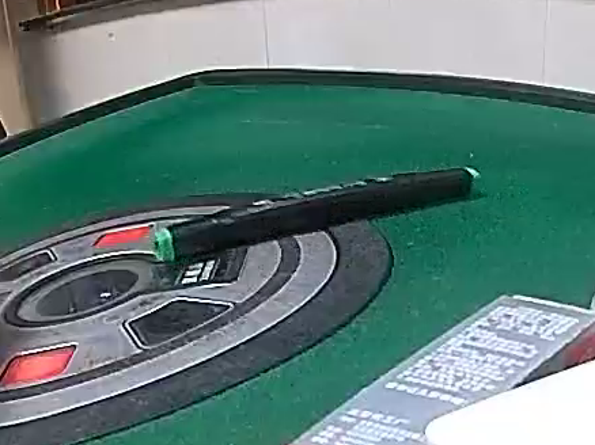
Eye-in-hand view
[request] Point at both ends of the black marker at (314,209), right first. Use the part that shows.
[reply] (477,180) and (155,251)
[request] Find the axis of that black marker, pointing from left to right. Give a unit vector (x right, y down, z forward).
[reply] x=0.92, y=-0.21, z=0.34
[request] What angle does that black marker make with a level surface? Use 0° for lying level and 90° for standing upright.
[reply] 0 degrees
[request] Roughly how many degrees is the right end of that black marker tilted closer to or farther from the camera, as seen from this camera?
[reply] farther by 22 degrees
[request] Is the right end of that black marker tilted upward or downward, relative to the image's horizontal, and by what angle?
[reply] up by 12 degrees
